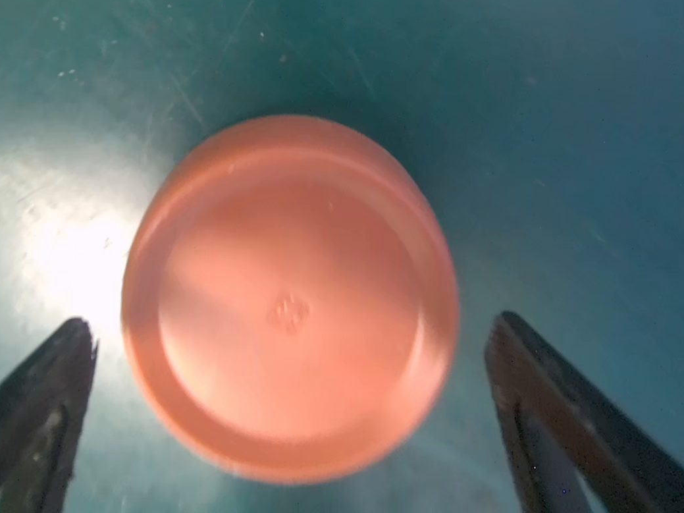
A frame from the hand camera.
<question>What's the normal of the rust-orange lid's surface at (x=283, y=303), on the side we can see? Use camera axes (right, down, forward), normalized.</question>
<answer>x=0.10, y=0.44, z=-0.89</answer>
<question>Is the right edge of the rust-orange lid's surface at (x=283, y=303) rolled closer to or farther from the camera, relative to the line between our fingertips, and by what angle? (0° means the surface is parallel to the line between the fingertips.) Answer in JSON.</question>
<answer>{"direction": "closer", "degrees": 1}</answer>
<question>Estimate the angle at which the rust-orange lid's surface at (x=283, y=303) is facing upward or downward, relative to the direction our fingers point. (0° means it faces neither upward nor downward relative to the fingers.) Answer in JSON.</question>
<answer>{"direction": "up", "degrees": 19}</answer>
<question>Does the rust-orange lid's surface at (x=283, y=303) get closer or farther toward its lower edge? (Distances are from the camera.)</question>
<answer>Farther</answer>
